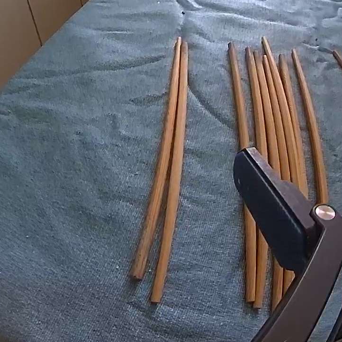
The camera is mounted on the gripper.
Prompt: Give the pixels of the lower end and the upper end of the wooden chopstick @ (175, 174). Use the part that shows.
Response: (155, 303) and (185, 41)

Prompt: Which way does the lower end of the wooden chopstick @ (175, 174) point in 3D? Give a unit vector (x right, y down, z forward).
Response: x=-0.09, y=0.85, z=-0.51

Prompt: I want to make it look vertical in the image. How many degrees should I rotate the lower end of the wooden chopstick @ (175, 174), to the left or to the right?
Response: turn it 6° to the right

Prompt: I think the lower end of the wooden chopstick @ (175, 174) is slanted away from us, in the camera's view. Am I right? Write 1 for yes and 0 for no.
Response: 0

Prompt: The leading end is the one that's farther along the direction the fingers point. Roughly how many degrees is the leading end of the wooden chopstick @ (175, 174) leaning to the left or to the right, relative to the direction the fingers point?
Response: 14° to the right

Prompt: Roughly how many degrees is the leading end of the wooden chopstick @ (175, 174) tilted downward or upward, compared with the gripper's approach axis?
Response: 24° upward

